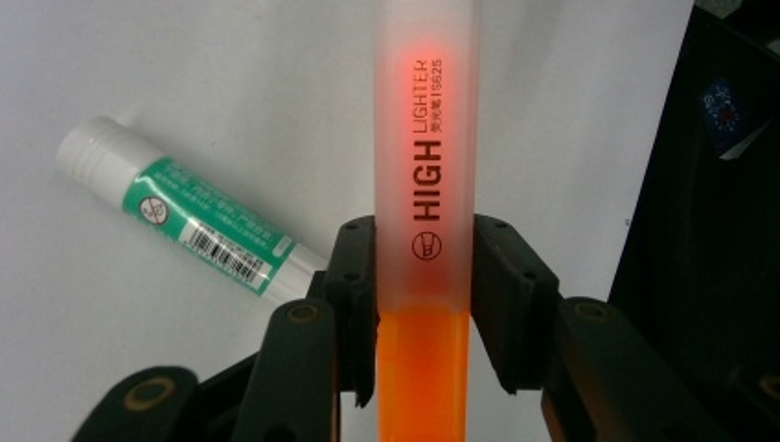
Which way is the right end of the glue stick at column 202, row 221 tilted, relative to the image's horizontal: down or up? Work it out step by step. Ends: right column 308, row 290; left column 69, row 134
Result: down
